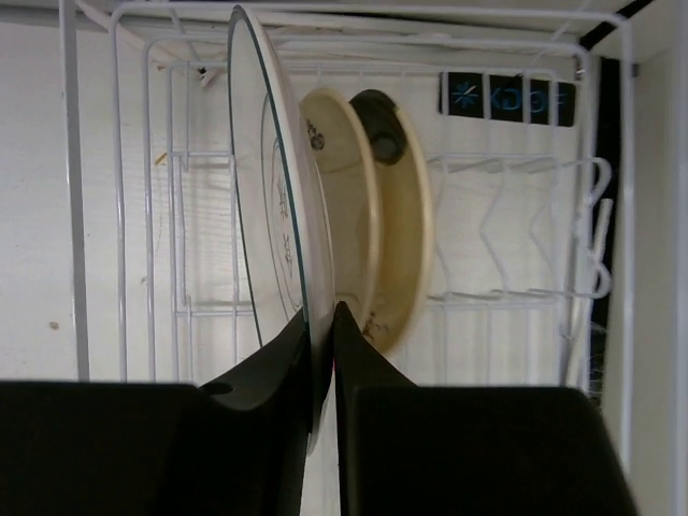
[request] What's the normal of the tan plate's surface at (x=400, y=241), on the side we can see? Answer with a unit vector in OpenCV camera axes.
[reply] [-0.84, 0.03, -0.54]
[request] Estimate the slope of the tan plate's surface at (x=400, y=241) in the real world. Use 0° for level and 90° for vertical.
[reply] 61 degrees.
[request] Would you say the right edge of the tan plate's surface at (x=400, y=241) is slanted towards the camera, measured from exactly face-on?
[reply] Yes.
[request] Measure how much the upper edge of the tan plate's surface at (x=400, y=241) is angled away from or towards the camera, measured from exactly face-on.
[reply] 1 degree towards the camera.
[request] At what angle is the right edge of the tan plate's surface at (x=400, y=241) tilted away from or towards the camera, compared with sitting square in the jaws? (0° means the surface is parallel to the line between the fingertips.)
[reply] 57 degrees towards the camera.
